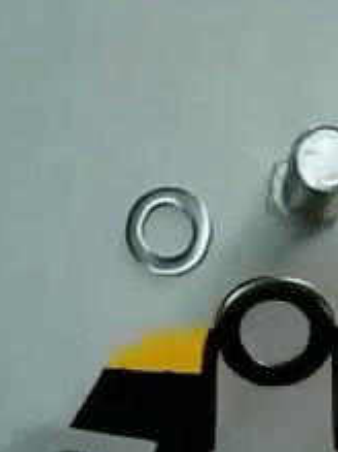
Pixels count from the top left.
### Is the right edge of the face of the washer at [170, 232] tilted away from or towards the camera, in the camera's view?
Towards

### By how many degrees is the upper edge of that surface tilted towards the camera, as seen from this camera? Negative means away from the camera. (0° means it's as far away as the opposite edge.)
-2

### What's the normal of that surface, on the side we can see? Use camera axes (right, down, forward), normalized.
(-0.22, -0.05, -0.97)

